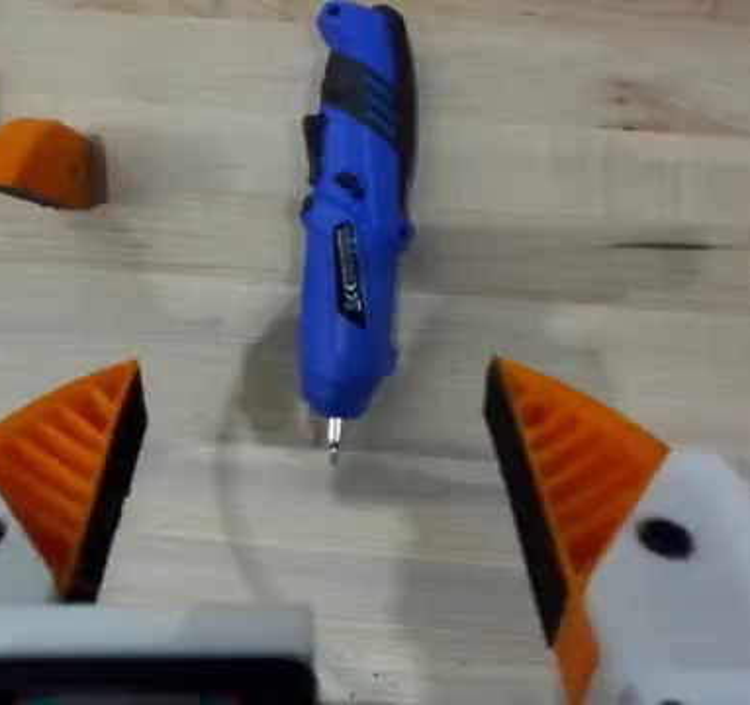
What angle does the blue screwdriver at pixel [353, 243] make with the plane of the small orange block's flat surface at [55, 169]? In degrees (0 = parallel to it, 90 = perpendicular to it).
3°.

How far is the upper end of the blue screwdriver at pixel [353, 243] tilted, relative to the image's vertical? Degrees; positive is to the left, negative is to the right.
-6

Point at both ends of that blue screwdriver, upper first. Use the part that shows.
[379, 4] and [330, 463]

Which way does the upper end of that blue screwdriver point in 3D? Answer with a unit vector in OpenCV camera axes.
(0.11, -0.99, -0.03)

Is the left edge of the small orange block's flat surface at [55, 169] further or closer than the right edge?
Closer.

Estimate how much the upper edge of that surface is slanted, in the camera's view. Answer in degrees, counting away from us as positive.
-2

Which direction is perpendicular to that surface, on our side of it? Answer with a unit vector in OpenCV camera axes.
(1.00, 0.06, 0.05)

